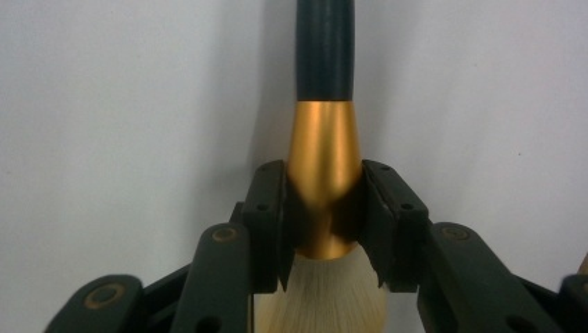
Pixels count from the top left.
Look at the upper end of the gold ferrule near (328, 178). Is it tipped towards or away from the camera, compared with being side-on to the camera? Towards.
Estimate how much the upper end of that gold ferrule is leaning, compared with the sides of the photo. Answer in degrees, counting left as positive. 3
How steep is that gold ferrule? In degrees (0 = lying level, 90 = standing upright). 8 deg.
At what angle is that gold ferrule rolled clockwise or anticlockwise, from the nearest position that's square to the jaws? Anticlockwise by 4 deg.
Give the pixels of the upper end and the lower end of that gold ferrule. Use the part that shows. (323, 100) and (333, 258)
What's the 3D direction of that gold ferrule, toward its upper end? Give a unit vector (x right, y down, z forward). [-0.07, -0.99, -0.11]
